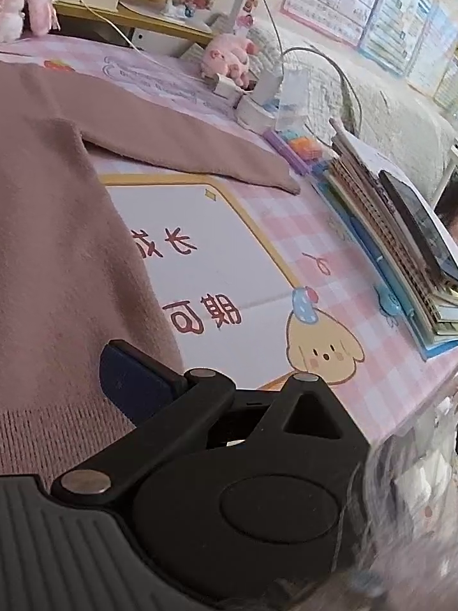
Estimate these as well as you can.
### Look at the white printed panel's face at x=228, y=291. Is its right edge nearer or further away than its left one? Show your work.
Normal (right, down, forward): (0.54, -0.62, -0.58)
Result: further away

